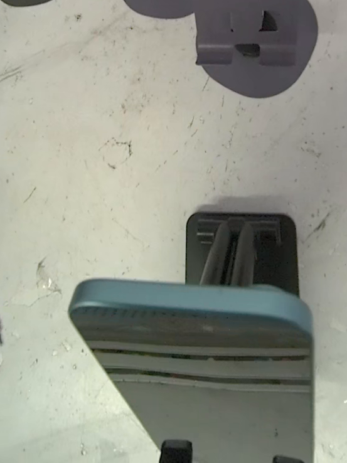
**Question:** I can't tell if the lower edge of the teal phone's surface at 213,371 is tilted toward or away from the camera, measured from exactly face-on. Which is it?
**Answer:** away

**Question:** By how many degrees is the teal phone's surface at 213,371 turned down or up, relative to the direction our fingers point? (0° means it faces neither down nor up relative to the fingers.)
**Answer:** down by 11°

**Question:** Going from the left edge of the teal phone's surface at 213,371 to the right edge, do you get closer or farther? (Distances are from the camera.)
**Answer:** closer

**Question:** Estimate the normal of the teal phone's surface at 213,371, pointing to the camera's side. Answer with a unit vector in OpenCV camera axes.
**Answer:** x=-0.17, y=0.82, z=-0.54

